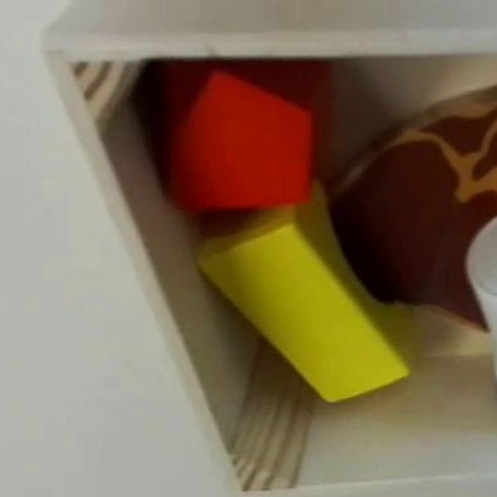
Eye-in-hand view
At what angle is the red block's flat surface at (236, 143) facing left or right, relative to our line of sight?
left by 12 degrees
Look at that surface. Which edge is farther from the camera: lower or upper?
lower
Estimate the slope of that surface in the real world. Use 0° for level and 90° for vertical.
0 degrees
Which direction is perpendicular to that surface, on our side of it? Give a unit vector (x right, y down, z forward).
[-0.18, 0.53, -0.83]
